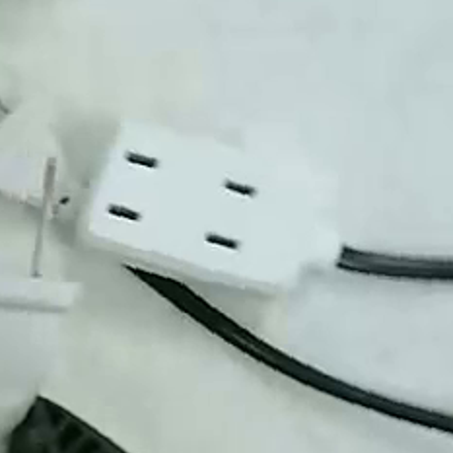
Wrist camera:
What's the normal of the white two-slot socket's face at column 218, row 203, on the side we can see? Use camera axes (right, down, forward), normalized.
(0.15, -0.19, -0.97)

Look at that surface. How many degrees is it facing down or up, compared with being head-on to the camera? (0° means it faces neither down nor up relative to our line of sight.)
13° up

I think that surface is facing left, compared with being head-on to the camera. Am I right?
no

